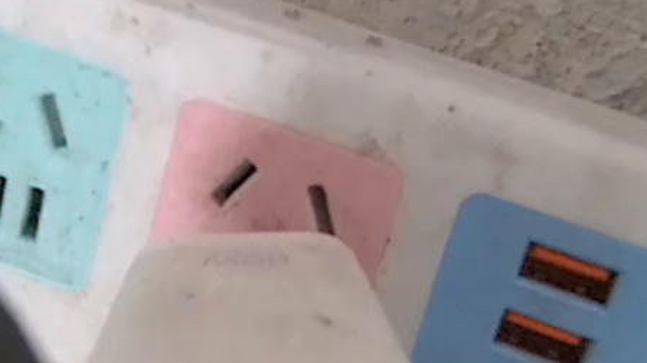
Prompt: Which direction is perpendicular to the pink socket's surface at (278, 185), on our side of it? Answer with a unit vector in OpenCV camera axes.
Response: x=-0.14, y=0.25, z=-0.96

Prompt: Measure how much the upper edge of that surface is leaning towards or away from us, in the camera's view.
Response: 15 degrees towards us

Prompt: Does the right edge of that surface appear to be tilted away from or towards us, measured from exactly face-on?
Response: towards us

